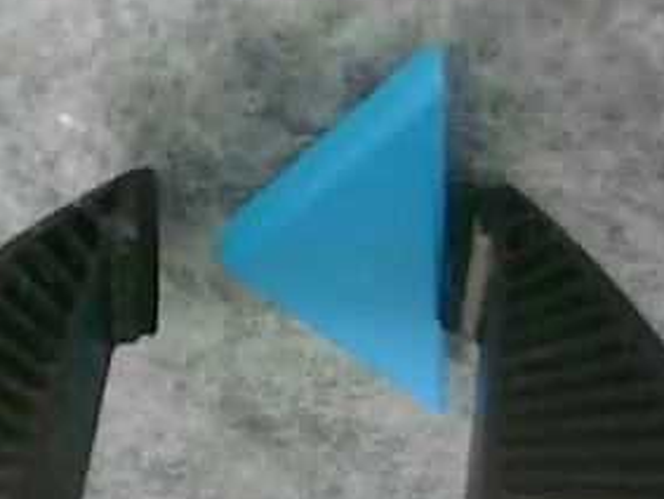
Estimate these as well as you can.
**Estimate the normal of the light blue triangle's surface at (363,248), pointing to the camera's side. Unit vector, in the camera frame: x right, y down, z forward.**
(0.03, 0.61, -0.79)

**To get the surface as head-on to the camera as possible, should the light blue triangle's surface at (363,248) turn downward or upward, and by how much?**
turn it 37 degrees up

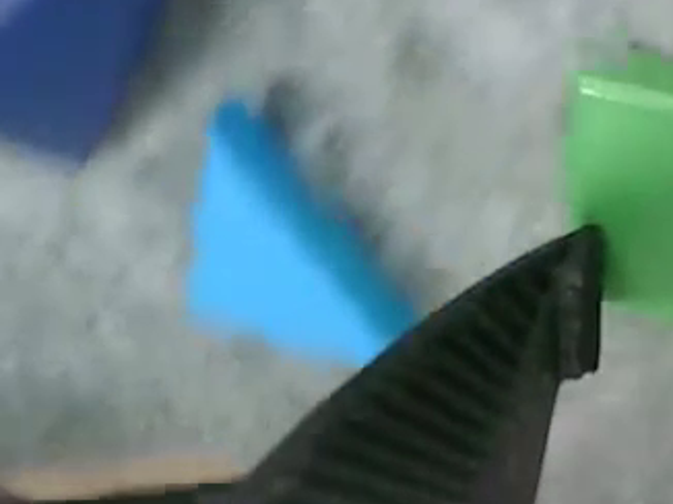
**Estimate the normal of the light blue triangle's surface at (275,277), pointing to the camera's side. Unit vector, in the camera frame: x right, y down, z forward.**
(-0.36, 0.65, -0.67)

